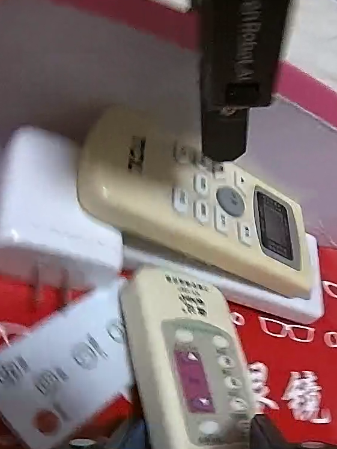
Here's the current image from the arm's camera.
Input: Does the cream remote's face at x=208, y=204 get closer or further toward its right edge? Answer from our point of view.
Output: further
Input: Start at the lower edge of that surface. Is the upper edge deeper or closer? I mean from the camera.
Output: deeper
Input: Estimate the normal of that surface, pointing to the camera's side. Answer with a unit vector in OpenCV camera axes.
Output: (0.55, -0.38, -0.74)
